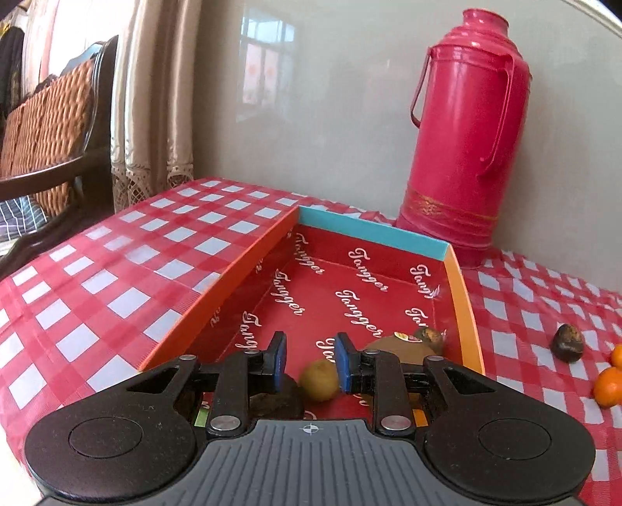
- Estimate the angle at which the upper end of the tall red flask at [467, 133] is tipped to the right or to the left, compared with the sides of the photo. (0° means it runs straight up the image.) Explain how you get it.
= Ends: upper [473, 8]; lower [442, 259]
Result: 7° right
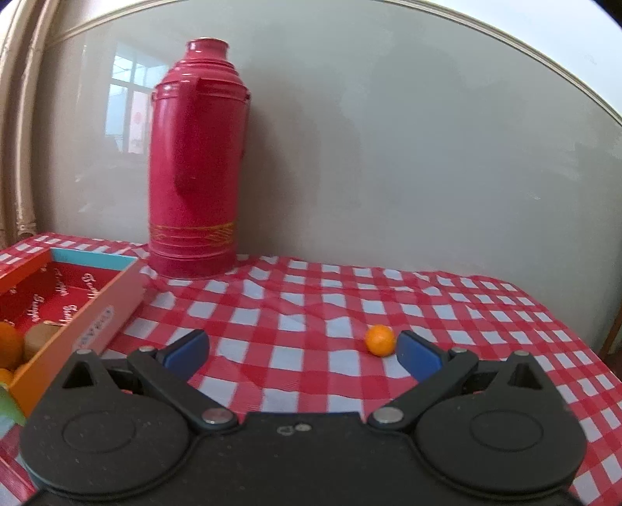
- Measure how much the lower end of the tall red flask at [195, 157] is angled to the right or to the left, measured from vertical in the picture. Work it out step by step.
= Ends: lower [193, 278]; upper [211, 38]
Result: 4° left
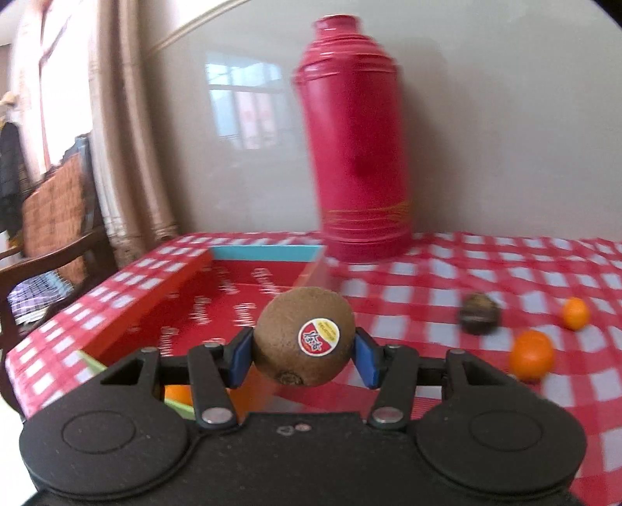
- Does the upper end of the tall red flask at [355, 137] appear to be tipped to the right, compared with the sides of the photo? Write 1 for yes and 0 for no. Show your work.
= Ends: upper [332, 15]; lower [370, 262]
Result: 0
